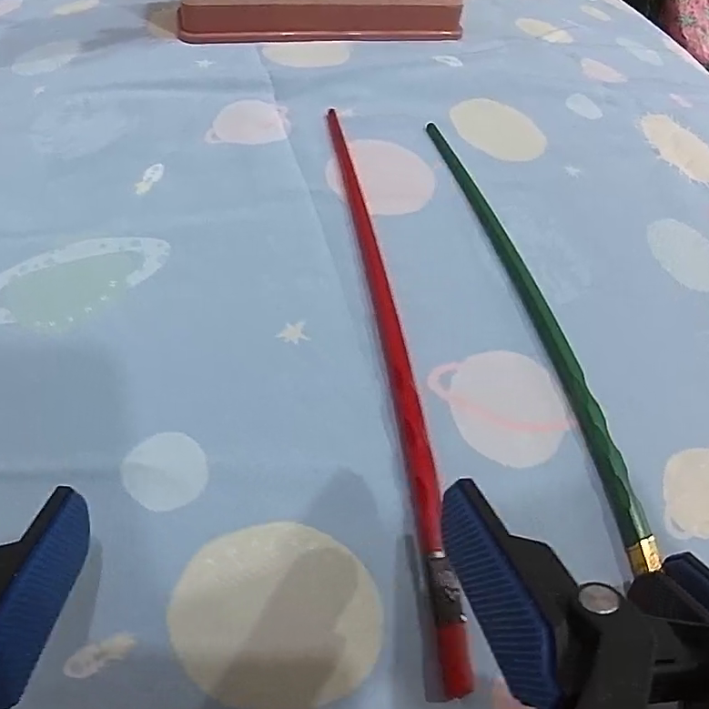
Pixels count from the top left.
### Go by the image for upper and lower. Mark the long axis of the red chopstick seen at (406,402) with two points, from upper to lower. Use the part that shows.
(328,109) and (457,698)

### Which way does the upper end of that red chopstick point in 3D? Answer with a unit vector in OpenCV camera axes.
[-0.16, -0.83, 0.53]

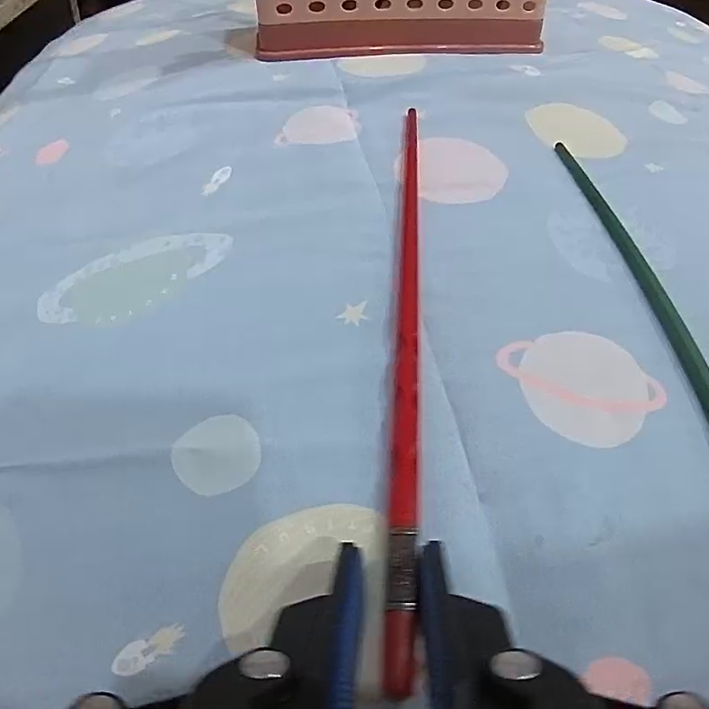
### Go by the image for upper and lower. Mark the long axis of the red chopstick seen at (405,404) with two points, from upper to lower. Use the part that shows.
(411,109) and (397,699)

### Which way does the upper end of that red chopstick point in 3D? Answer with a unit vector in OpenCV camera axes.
[0.07, -0.80, 0.60]

